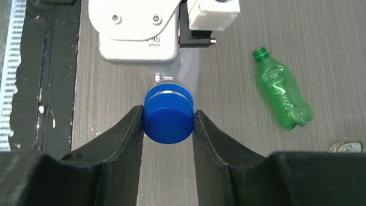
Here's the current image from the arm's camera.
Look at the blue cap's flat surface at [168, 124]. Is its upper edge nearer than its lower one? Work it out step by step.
Normal (right, down, forward): x=0.06, y=0.56, z=-0.82
Result: Yes.

